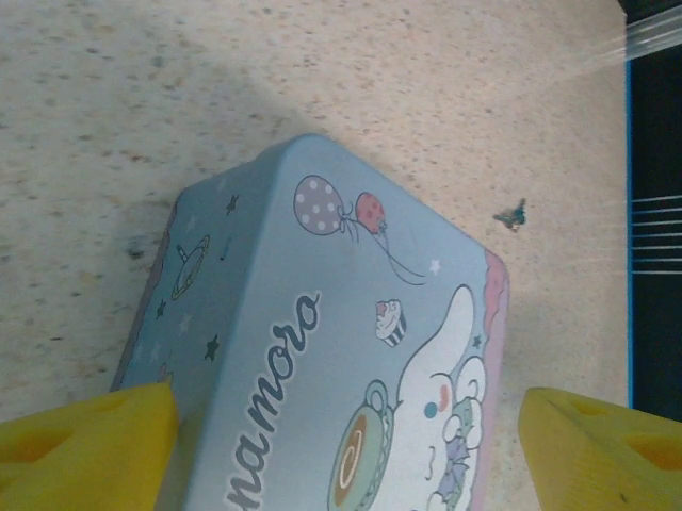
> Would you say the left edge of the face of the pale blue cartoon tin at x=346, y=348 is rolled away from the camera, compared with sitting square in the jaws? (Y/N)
N
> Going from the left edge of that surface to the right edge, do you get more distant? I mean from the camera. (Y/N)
Y
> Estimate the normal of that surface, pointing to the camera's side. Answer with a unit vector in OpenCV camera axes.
[0.67, -0.05, -0.74]
